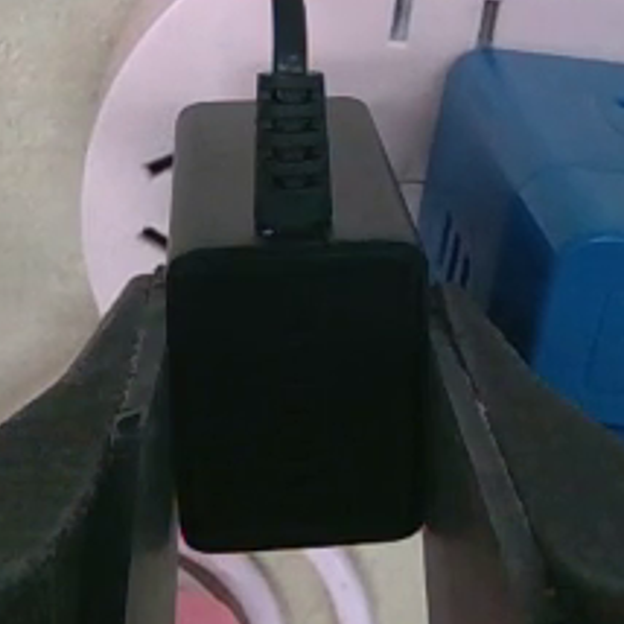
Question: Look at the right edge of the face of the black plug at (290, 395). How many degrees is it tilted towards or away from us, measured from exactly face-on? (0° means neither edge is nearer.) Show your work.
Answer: Normal (right, down, forward): x=0.03, y=0.33, z=-0.94
Result: 1 deg away from us

